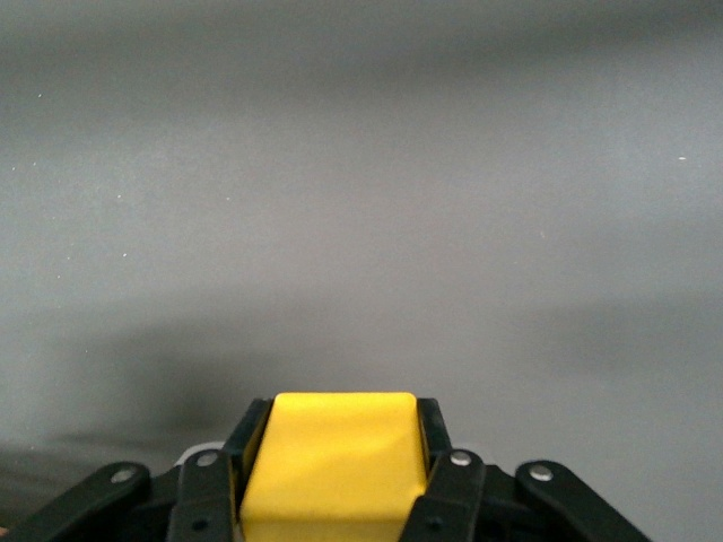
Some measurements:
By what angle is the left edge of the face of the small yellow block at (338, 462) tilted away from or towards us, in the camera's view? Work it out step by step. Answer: Normal (right, down, forward): (-0.02, -0.92, -0.38)
Result: 4° away
